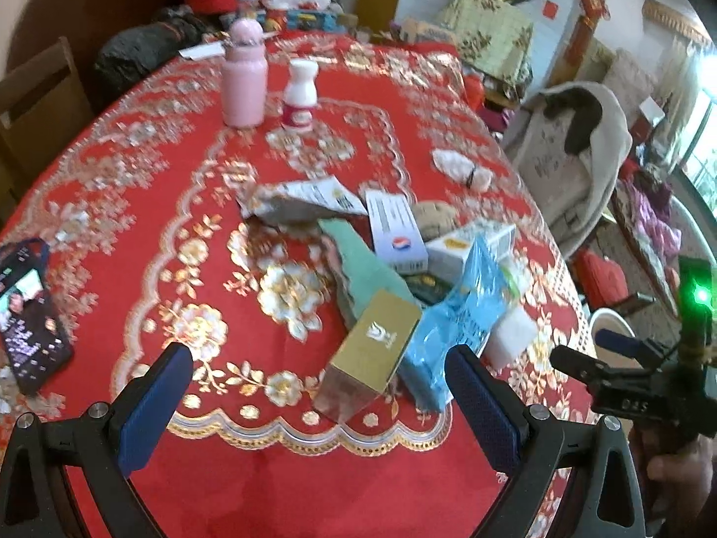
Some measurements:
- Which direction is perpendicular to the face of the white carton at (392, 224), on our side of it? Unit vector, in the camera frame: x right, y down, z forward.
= x=-0.03, y=-0.71, z=-0.70
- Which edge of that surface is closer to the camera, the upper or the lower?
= lower
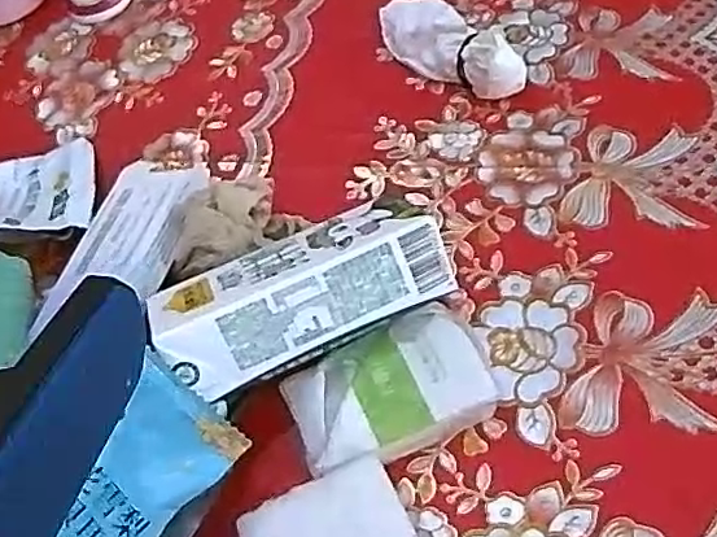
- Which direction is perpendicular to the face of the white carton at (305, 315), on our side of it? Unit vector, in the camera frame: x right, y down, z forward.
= x=0.26, y=0.22, z=-0.94
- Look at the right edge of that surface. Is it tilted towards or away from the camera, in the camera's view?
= away
